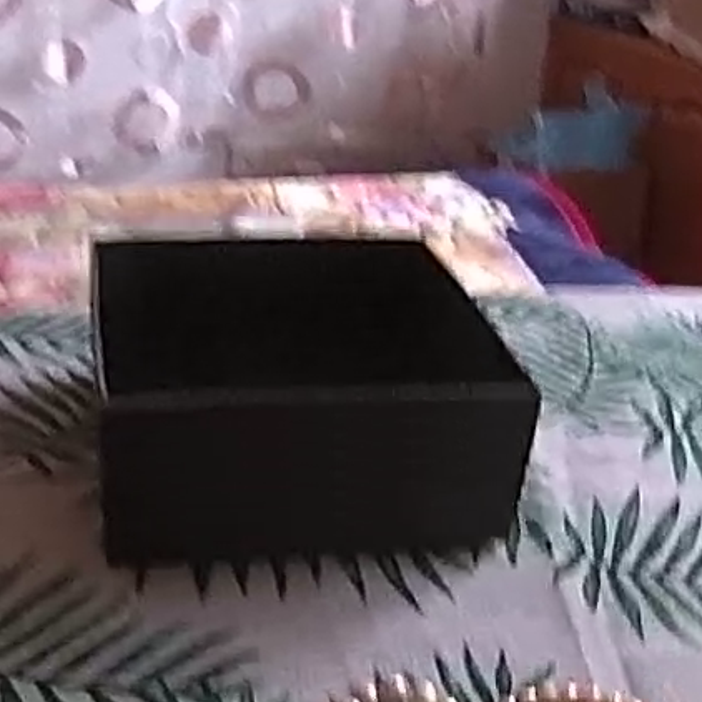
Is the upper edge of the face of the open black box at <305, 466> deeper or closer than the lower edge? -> closer
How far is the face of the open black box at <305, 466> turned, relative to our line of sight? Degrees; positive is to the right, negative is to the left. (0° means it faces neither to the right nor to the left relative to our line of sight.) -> 13
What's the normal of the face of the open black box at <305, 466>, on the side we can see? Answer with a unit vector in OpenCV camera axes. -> [0.23, 0.46, -0.86]
